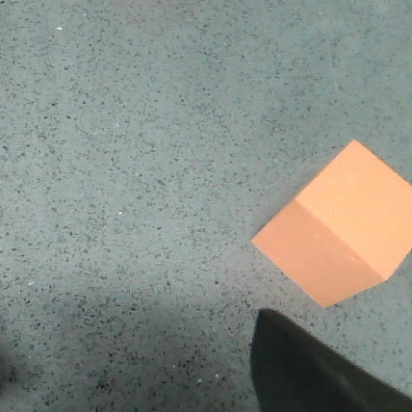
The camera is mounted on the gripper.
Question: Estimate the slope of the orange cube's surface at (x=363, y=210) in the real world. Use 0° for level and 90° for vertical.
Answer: 1°

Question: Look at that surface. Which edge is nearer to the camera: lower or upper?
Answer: lower

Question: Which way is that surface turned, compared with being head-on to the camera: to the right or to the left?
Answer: right

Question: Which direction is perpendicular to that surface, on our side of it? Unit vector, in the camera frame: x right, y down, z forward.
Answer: (0.30, -0.43, -0.85)

